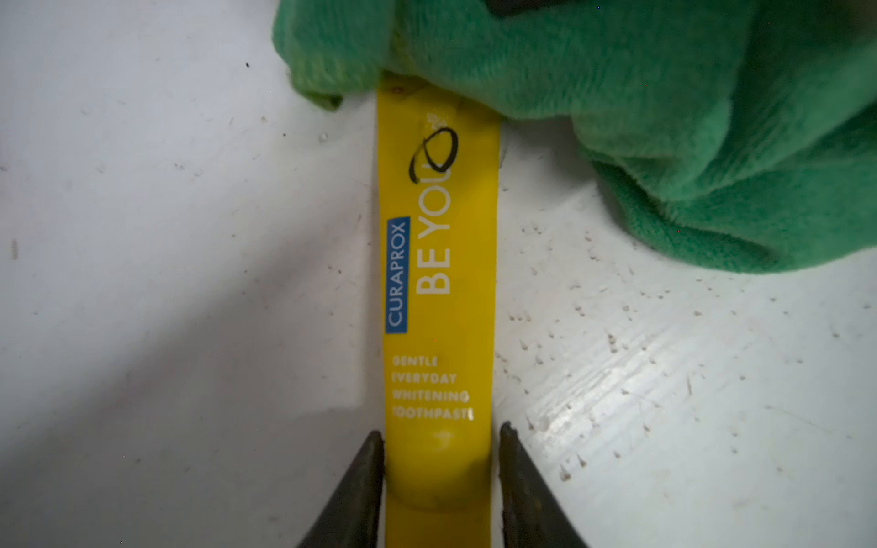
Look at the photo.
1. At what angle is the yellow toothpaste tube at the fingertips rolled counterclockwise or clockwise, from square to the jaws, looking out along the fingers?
0 degrees
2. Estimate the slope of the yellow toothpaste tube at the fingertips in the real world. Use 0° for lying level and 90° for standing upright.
0 degrees
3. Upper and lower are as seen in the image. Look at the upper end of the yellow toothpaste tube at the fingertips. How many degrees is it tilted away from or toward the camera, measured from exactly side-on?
2 degrees away
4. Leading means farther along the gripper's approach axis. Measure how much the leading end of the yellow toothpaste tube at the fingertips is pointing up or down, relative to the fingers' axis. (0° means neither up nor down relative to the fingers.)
57 degrees up
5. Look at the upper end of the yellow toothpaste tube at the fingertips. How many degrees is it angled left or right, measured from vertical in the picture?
1 degree left
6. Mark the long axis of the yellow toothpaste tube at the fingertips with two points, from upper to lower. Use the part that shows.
(436, 76) and (441, 547)
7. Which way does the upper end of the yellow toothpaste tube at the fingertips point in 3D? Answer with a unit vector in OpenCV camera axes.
(-0.01, -1.00, 0.09)
